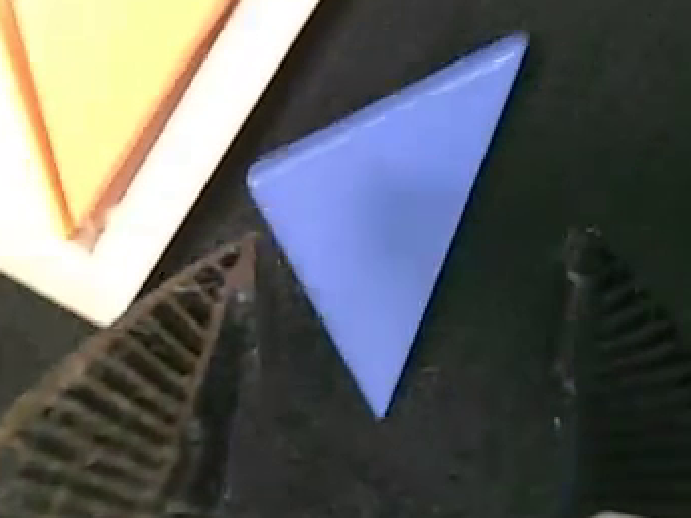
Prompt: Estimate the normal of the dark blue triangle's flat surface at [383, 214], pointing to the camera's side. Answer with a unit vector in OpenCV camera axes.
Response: [0.03, 0.43, -0.90]

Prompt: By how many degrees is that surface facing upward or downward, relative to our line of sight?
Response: Down by 23°.

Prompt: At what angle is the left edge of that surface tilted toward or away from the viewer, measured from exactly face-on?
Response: Toward by 4°.

